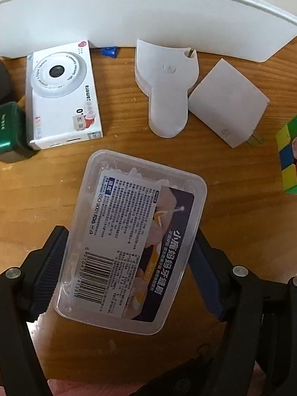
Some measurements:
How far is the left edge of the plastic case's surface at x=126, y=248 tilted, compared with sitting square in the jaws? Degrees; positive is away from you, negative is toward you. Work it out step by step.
Normal (right, down, forward): x=0.12, y=0.01, z=-0.99
Line between the fingertips: x=0.99, y=0.00, z=0.12
Result: 0
